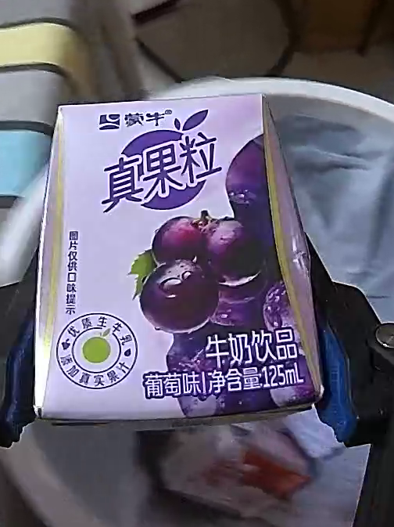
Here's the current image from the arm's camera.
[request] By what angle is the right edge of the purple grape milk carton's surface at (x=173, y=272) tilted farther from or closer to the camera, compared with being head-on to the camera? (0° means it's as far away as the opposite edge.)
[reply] 3° closer
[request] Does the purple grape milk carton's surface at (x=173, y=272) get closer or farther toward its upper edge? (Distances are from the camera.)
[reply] farther
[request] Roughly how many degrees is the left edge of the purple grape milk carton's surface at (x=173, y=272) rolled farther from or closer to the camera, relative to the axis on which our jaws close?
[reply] 3° farther
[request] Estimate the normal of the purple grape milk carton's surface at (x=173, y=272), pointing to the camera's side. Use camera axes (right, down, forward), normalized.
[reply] x=0.00, y=-0.35, z=-0.94
